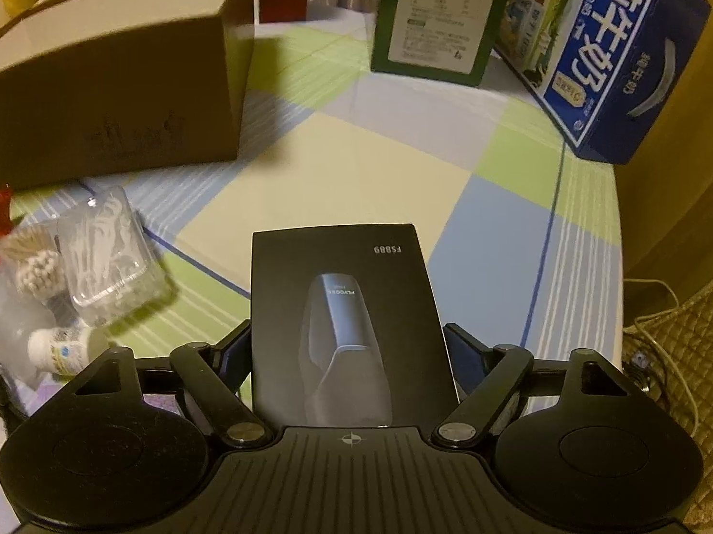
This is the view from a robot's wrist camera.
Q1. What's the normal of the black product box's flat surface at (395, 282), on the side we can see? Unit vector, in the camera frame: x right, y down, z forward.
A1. [0.05, -0.54, -0.84]

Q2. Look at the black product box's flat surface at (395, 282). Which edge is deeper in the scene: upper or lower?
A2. The upper edge.

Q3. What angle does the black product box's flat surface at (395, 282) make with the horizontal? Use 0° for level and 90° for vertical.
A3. 3 deg.

